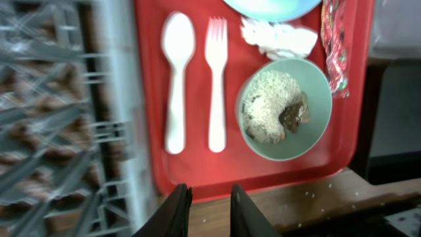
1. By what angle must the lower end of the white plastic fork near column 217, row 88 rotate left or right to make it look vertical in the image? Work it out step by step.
Ends: lower column 218, row 152; upper column 216, row 18
Result: turn it left by 1°
